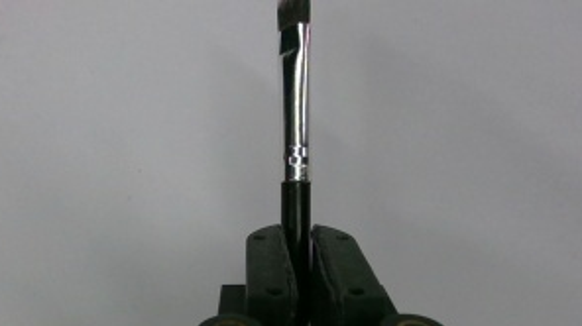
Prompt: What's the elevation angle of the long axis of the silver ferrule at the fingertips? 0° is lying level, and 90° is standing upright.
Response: 11 degrees.

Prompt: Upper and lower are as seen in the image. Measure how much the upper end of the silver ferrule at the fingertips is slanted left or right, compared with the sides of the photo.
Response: 0 degrees.

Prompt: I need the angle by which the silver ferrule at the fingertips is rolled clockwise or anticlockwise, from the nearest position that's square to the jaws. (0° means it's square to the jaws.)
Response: 1 degree anticlockwise.

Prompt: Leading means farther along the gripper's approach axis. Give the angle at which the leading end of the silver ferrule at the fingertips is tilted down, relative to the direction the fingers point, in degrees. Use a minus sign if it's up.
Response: -75

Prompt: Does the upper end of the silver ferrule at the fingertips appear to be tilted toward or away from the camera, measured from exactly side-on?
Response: Away from the camera.

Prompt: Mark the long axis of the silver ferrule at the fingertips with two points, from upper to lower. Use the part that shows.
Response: (295, 24) and (296, 181)

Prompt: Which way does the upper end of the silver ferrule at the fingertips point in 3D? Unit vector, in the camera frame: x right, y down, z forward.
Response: [-0.01, -0.99, 0.12]

